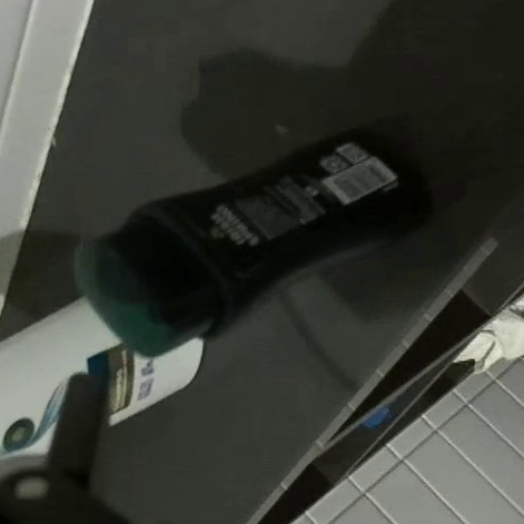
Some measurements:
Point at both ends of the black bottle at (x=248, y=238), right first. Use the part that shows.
(x=412, y=156) and (x=92, y=315)

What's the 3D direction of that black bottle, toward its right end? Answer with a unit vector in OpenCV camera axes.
[0.62, -0.33, 0.71]

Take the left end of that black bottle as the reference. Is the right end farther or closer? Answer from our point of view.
farther

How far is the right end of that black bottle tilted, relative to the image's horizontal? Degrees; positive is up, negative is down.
26

